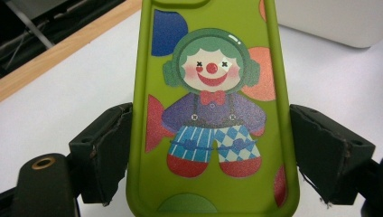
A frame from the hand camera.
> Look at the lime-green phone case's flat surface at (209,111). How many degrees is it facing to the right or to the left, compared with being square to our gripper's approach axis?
Right by 1 deg
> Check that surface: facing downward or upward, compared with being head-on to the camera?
Up
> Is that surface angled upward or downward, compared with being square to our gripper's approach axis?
Up
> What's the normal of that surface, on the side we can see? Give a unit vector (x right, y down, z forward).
(0.01, -0.25, -0.97)
